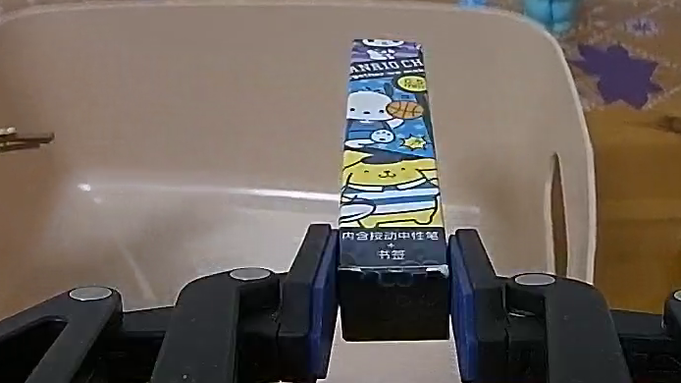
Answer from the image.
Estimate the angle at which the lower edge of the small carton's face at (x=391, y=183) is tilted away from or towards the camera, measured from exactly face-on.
54° towards.
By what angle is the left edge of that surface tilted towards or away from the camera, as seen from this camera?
2° away.
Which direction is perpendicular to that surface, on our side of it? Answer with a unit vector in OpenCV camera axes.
x=-0.05, y=-0.80, z=-0.59
